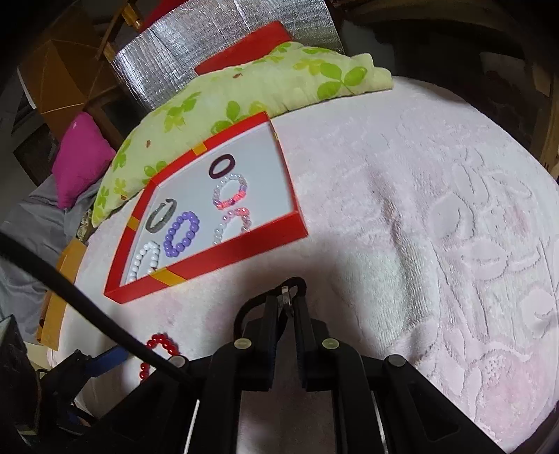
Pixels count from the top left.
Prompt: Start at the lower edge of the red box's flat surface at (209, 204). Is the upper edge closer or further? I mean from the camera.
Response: further

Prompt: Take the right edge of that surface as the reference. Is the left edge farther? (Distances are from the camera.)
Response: yes

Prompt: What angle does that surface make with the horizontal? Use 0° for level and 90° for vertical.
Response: 1 deg

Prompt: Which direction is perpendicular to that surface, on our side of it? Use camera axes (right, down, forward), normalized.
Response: x=-0.37, y=-0.60, z=-0.71

